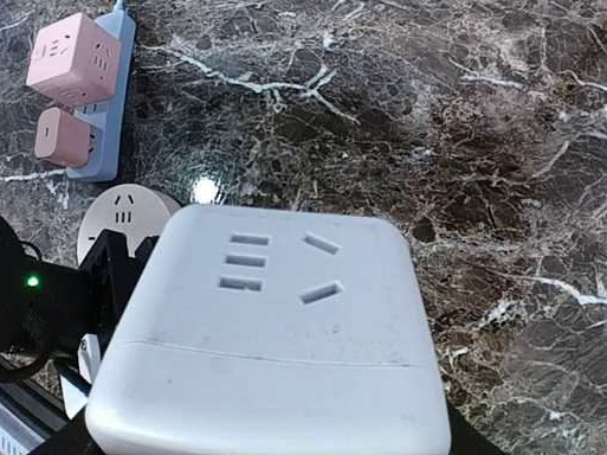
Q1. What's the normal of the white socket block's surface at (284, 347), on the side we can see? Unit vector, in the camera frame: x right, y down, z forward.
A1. [0.07, -0.78, -0.62]

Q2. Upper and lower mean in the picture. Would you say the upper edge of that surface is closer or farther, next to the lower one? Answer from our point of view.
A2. Farther

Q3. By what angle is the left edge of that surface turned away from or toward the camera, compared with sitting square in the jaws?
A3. 2° toward the camera

